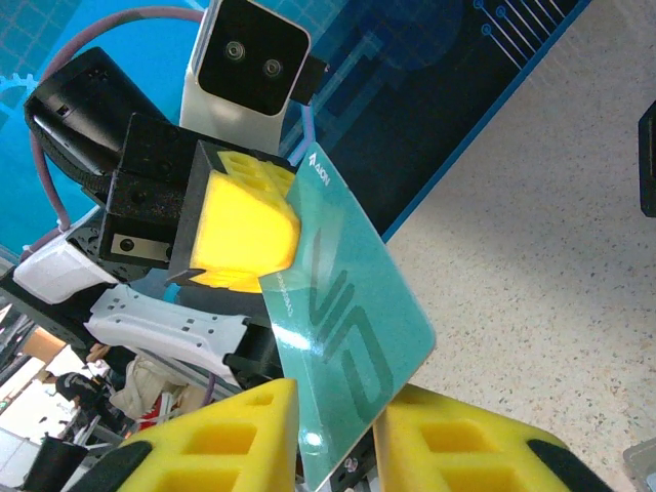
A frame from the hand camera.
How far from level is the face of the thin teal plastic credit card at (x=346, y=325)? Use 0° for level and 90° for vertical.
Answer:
28 degrees.
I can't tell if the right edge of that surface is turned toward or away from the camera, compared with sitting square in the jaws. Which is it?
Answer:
Toward the camera.
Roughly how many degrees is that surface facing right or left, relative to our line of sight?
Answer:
Left by 55 degrees.
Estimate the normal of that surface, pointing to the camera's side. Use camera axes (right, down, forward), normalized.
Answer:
x=-0.84, y=-0.18, z=-0.51
